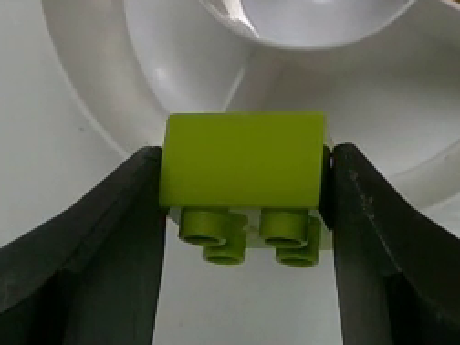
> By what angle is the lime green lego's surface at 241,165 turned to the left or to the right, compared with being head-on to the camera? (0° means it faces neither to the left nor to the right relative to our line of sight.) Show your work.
Normal (right, down, forward): [-0.15, -0.29, -0.95]
Result: to the left by 8°
